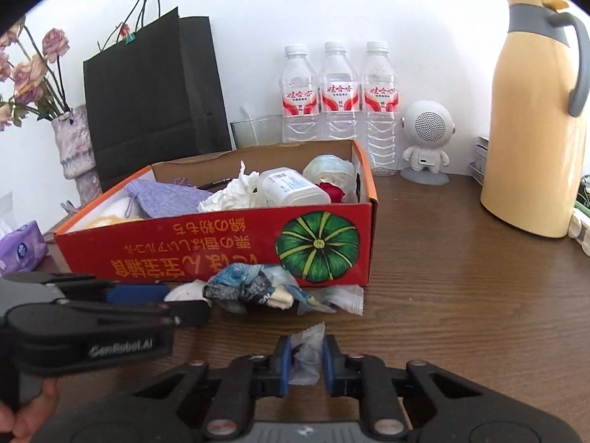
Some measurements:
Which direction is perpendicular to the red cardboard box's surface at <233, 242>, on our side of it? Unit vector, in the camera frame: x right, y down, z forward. x=-0.12, y=0.49, z=-0.86
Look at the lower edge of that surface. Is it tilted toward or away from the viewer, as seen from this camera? away
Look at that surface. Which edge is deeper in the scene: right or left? left
